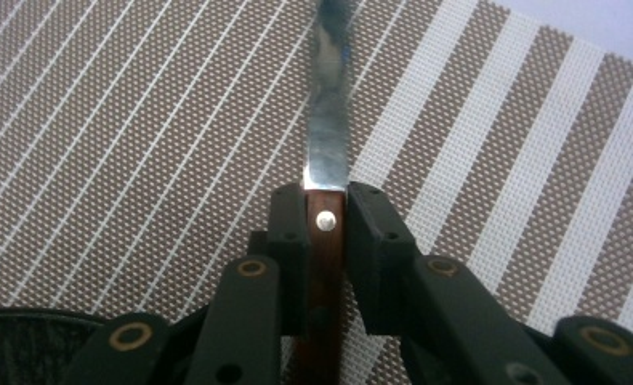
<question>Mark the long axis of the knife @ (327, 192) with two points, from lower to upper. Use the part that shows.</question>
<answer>(323, 384) and (332, 0)</answer>
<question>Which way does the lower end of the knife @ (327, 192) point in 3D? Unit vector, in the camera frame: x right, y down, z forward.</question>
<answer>x=-0.03, y=0.98, z=-0.20</answer>
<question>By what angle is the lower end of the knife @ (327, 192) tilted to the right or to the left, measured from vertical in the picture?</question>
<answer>1° to the left</answer>
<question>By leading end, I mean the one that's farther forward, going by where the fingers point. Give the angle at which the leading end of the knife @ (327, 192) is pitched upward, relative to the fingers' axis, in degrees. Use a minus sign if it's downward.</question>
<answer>61</answer>
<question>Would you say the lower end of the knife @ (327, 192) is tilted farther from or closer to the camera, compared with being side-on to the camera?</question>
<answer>closer to the camera</answer>
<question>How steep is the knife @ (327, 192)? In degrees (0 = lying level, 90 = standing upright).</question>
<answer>1°</answer>
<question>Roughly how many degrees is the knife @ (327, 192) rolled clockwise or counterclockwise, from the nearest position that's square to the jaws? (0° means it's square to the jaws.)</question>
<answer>3° clockwise</answer>
